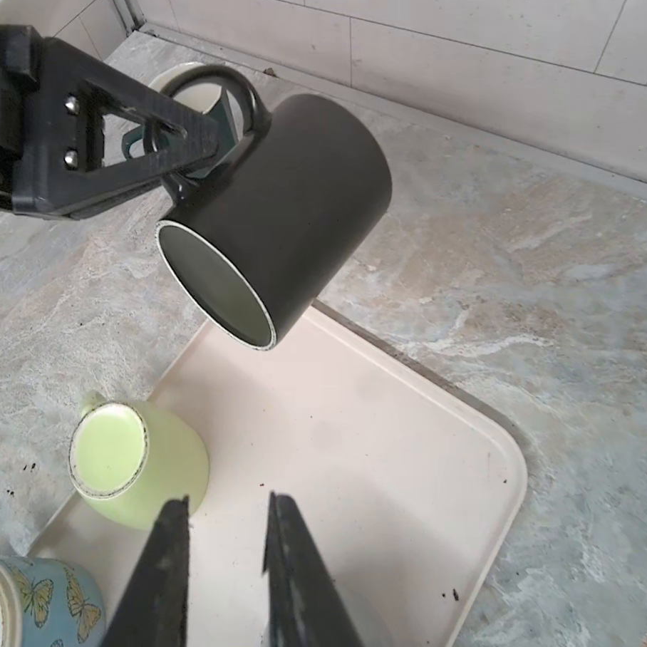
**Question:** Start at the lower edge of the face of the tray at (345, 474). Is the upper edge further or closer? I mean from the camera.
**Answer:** further

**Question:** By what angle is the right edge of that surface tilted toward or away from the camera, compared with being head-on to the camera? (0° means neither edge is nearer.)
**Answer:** 2° toward

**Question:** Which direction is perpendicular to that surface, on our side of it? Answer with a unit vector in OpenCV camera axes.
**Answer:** [-0.08, -0.41, -0.91]

